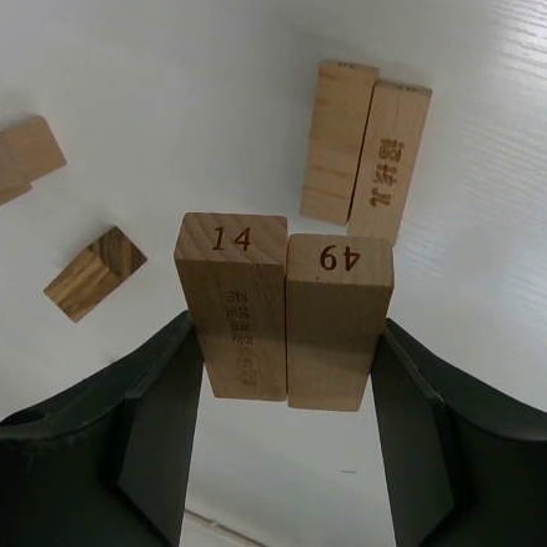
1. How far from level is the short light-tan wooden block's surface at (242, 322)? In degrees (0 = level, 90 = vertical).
21 deg.
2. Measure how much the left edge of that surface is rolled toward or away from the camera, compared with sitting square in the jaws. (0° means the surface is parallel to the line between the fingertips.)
5 deg away.
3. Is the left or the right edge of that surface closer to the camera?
Right.
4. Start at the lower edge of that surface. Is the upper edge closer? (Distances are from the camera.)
Yes.
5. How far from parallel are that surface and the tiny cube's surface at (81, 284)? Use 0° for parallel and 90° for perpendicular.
22 deg.
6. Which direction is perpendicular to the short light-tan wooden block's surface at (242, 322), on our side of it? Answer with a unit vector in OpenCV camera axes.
[-0.11, 0.76, -0.64]
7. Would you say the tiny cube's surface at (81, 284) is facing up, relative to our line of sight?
No.
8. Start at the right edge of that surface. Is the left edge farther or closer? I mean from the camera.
Farther.
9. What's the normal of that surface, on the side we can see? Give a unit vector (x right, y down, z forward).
[-0.33, 0.49, -0.81]
